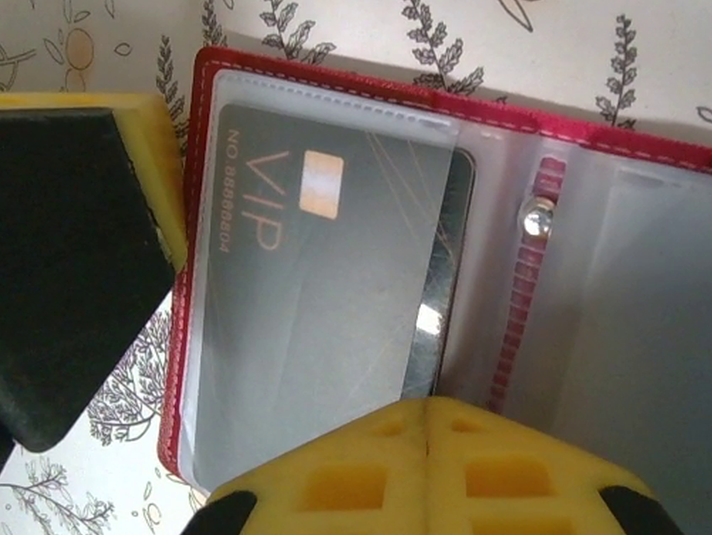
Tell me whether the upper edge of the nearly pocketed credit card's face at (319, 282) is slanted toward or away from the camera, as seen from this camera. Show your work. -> Normal (right, down, forward): [-0.54, 0.21, -0.82]
Result: toward
